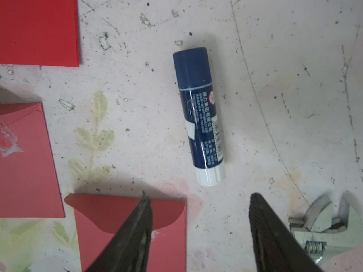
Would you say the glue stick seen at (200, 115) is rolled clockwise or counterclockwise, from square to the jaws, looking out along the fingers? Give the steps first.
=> Ends: upper (189, 48); lower (212, 186)
Axis, lower to upper (right, down, forward): x=-0.19, y=-0.92, z=-0.33
Fingers: x=0.08, y=-0.61, z=0.79
Result: CCW
